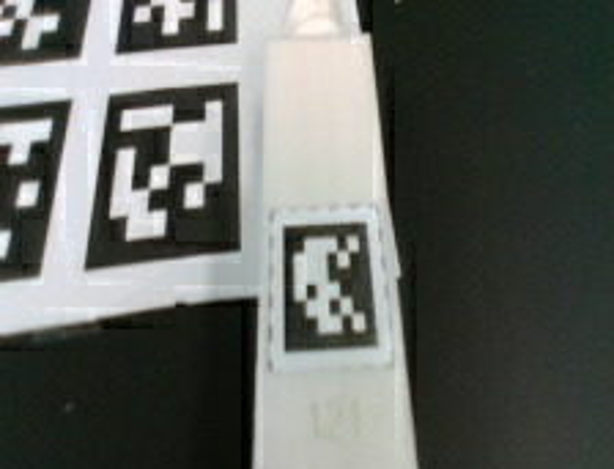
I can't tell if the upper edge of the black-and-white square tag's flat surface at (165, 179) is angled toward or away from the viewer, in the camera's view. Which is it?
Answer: away
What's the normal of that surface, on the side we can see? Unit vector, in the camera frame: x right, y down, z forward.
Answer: [0.00, -0.65, -0.76]
